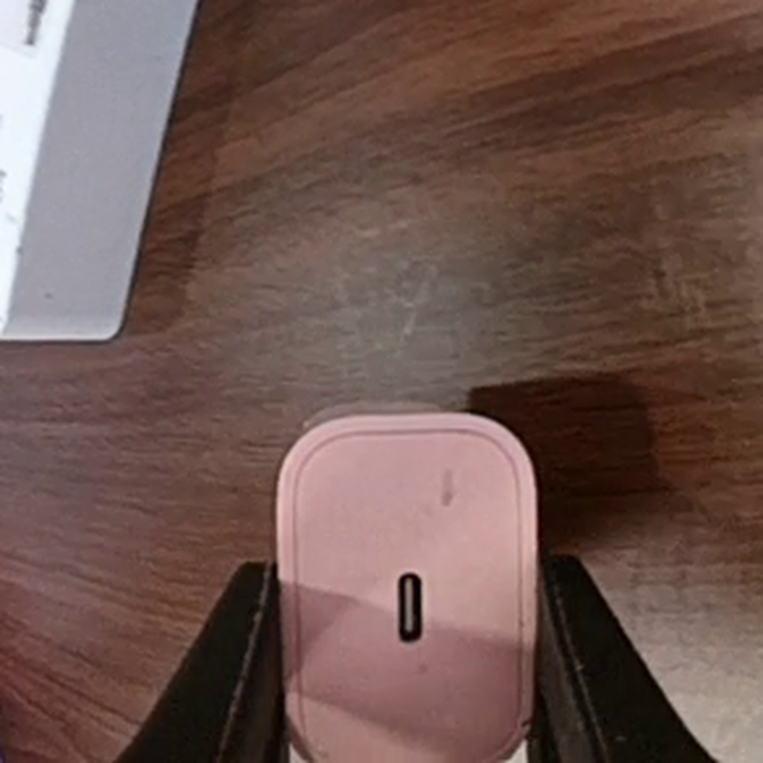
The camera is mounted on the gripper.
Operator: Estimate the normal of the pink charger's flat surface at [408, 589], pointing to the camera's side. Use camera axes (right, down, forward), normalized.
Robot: (-0.06, 0.00, -1.00)
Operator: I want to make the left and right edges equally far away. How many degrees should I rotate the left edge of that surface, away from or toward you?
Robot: turn it toward me by 2°
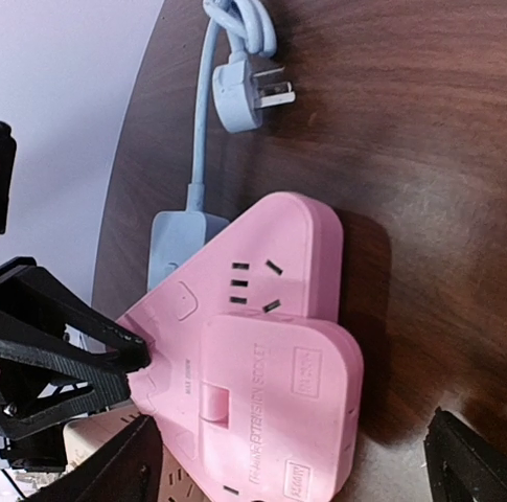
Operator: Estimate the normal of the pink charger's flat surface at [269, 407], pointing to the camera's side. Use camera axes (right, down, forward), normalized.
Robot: (-0.60, -0.09, -0.79)
